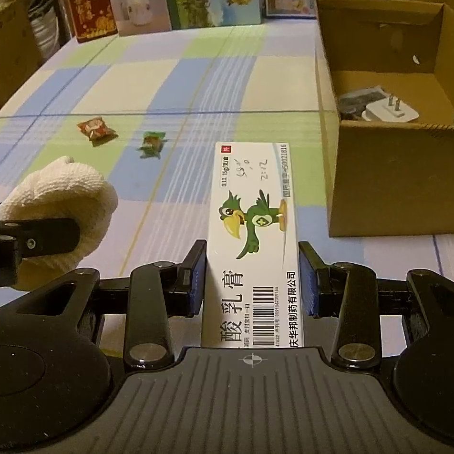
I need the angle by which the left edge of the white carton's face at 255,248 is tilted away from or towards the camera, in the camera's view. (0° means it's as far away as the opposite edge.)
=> 0 degrees
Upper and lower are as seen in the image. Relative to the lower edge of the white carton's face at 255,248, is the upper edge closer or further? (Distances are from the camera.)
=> Further
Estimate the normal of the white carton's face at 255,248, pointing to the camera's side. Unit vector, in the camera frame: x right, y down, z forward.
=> (-0.07, -0.47, -0.88)
